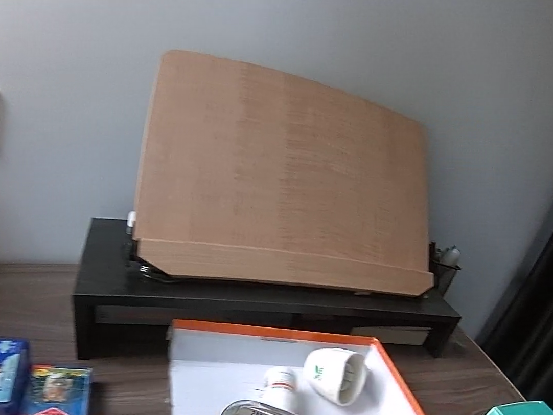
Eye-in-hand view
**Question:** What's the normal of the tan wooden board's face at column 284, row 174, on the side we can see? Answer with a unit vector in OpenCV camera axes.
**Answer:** (0.40, -0.23, -0.88)

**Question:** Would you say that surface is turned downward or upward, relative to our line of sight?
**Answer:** Upward.

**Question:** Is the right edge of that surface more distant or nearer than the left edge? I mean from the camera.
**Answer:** More distant.

